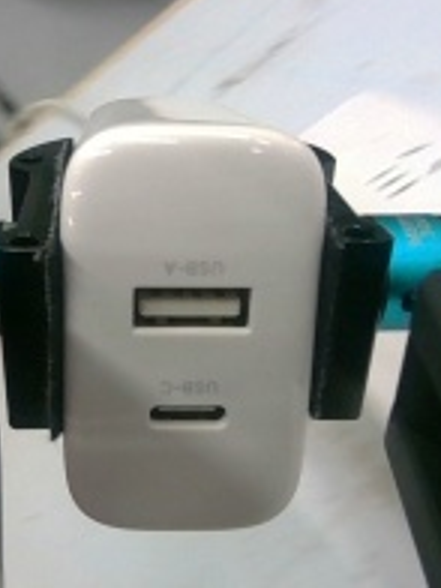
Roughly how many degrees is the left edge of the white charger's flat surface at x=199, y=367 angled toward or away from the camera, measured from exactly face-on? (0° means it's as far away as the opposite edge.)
6° toward the camera
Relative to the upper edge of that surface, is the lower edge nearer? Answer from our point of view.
No
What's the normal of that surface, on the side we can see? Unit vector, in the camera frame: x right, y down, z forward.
(0.13, 0.33, -0.93)
